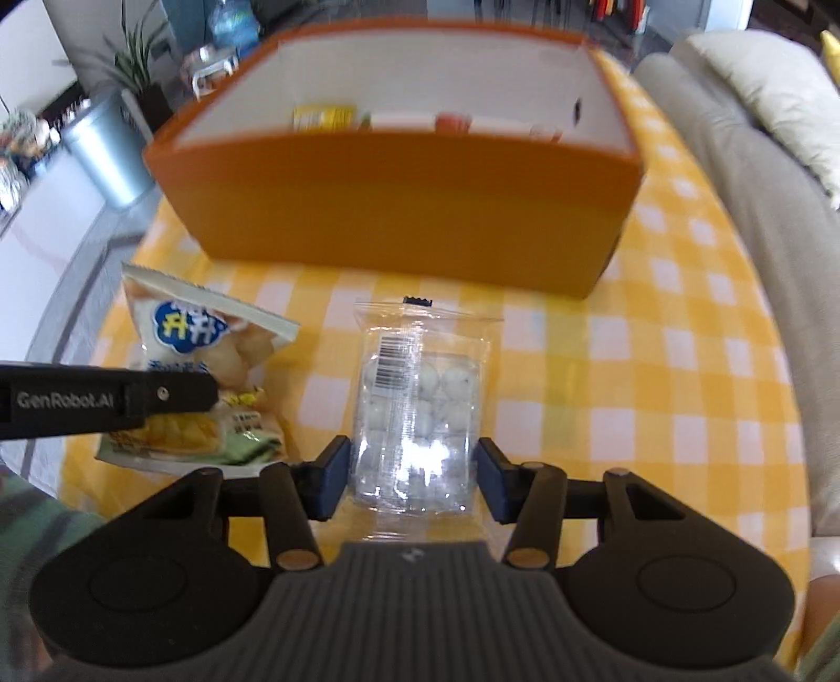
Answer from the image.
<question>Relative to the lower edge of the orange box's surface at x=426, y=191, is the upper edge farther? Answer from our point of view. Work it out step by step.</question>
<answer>Normal (right, down, forward): [-0.18, 0.86, -0.48]
Result: no</answer>
